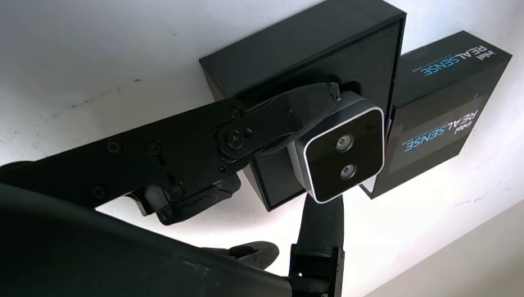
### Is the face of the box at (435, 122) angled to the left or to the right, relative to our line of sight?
Right.

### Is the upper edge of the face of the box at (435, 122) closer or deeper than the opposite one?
Closer.

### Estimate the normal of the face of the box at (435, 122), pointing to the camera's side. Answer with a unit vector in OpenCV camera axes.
(0.45, 0.61, -0.66)

